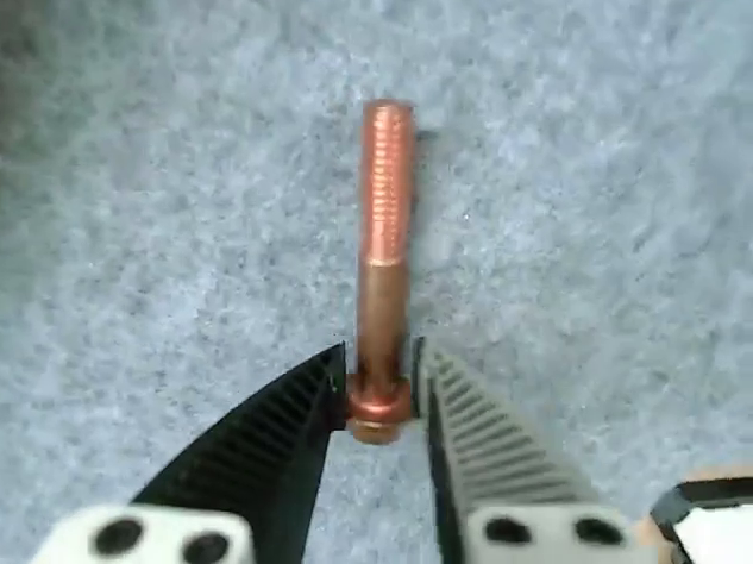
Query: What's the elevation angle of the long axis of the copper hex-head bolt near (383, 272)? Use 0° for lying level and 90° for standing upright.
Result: 3°
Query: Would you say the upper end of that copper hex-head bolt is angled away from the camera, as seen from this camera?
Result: No
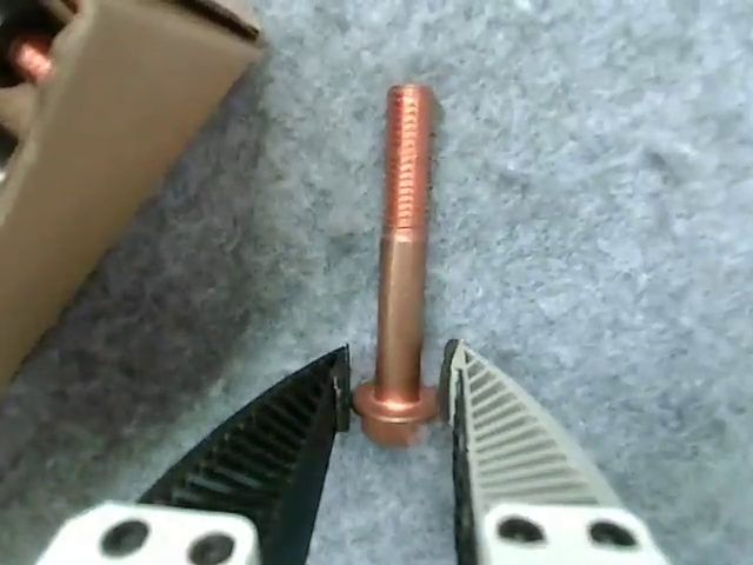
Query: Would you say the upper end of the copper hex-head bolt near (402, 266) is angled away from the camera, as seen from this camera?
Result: No
